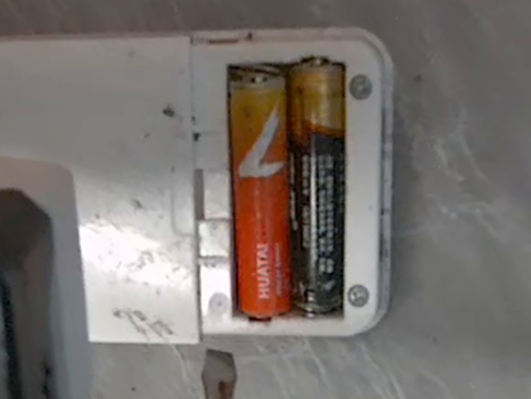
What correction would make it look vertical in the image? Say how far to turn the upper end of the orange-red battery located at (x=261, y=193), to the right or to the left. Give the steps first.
Ends: upper (x=254, y=64); lower (x=268, y=318)
Result: turn it 3° to the right
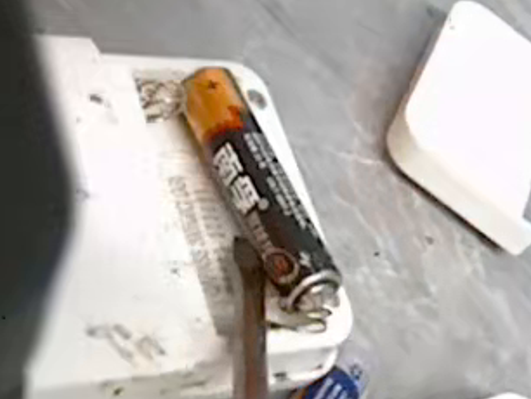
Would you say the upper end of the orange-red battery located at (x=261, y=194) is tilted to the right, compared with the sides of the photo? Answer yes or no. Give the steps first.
Ends: upper (x=195, y=71); lower (x=326, y=317)
Result: no
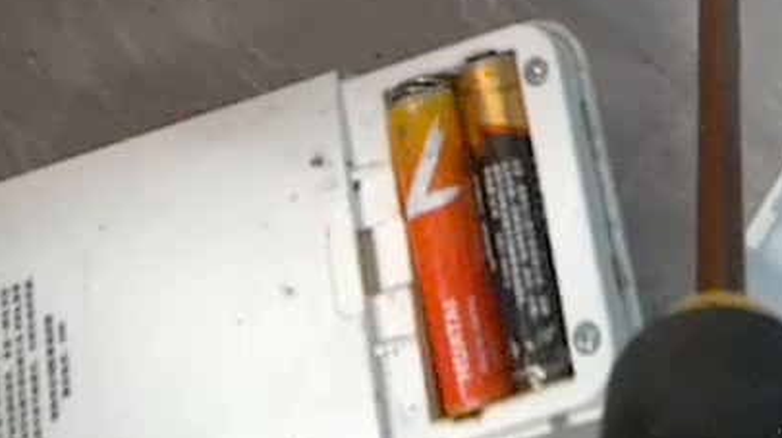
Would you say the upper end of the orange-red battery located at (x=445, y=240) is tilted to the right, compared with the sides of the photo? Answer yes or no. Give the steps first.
Ends: upper (x=416, y=78); lower (x=476, y=413)
Result: no
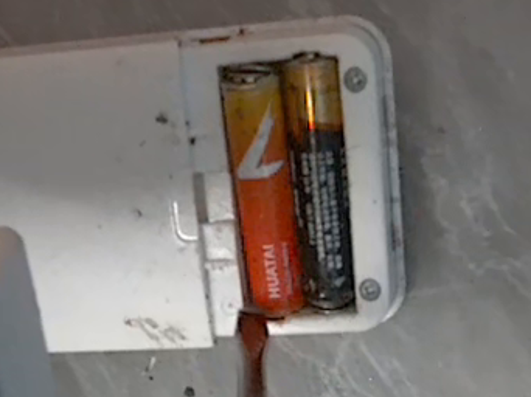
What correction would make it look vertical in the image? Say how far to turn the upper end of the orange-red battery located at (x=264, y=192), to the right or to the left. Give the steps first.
Ends: upper (x=247, y=64); lower (x=280, y=318)
Result: turn it 7° to the right
